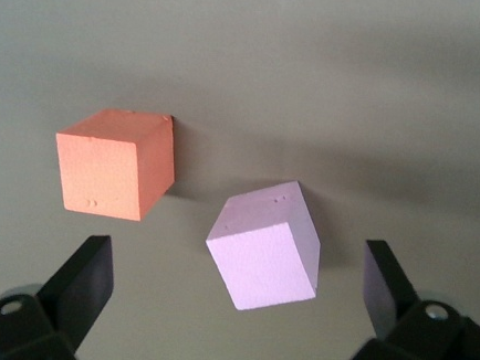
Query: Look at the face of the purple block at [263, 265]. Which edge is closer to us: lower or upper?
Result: Upper.
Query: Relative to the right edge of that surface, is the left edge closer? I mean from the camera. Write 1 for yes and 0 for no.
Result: 0
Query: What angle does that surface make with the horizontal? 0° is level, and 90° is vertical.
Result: 1 deg.
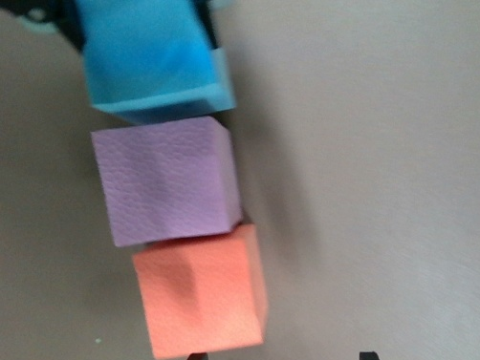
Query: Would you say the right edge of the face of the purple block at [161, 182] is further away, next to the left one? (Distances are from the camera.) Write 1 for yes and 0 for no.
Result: 0
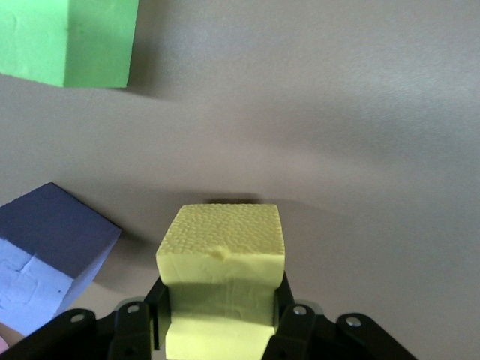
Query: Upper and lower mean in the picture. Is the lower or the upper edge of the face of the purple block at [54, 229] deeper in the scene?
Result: Upper.
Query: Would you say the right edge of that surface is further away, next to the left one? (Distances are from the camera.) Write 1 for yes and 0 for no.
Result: 1
